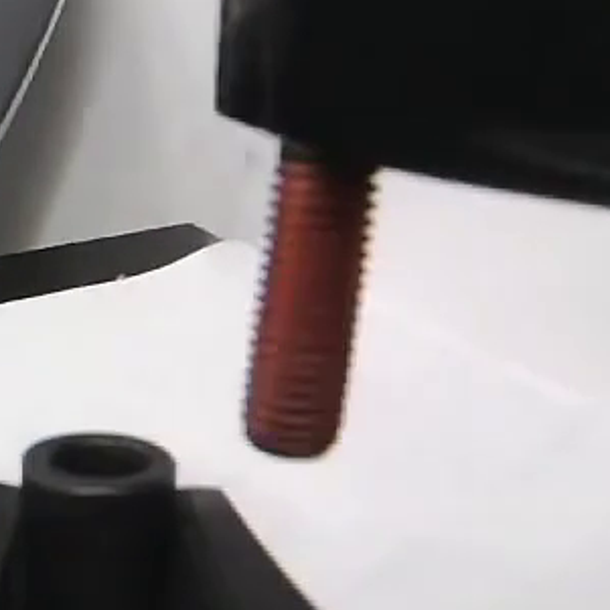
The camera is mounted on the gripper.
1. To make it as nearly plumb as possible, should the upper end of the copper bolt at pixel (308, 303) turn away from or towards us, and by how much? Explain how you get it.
Ends: upper (324, 148); lower (294, 457)
Axis, lower to upper (right, down, forward): x=0.09, y=-0.94, z=-0.31
Up: x=0.26, y=-0.89, z=-0.38
Result: turn it towards us by 3°
